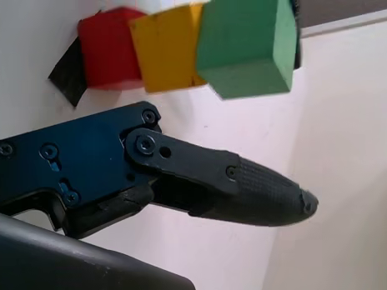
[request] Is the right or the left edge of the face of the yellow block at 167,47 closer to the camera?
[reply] right
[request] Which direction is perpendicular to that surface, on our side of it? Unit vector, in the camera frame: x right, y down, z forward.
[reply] (-0.37, 0.22, -0.90)
